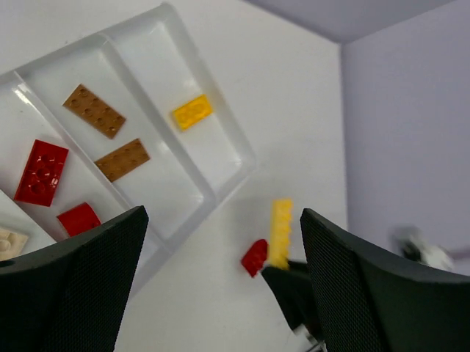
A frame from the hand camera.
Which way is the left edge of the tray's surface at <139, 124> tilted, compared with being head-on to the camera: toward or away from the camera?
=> Toward the camera
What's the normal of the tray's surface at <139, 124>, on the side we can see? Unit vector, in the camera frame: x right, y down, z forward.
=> [0.65, 0.00, -0.76]
